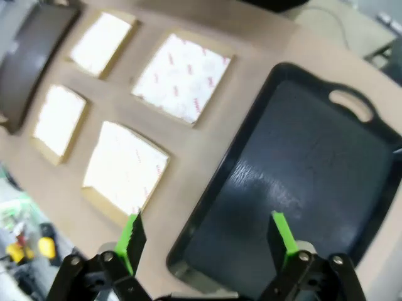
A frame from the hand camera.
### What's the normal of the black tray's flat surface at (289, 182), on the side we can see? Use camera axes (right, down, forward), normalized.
(-0.19, -0.06, -0.98)

